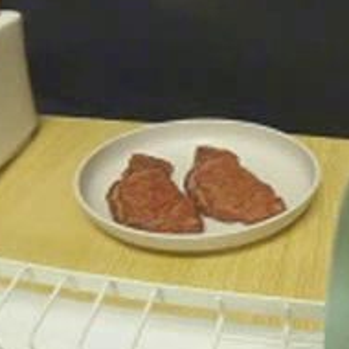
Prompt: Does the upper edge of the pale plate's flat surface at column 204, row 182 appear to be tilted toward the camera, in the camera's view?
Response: No

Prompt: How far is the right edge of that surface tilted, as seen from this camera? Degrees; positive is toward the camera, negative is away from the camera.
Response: 5

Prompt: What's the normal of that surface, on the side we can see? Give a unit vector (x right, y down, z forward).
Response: x=-0.08, y=-0.83, z=-0.56

